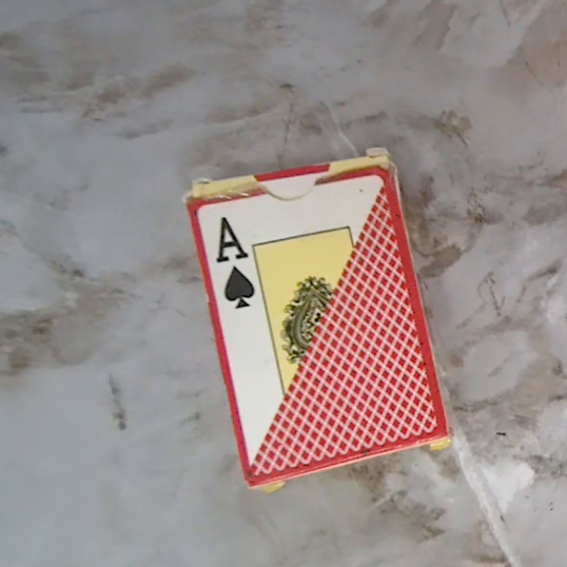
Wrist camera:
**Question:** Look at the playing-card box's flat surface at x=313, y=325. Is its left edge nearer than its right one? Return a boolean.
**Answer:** false

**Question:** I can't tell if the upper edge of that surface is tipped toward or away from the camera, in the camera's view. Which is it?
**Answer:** away

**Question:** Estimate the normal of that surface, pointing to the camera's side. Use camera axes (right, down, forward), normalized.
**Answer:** x=-0.25, y=-0.22, z=-0.94

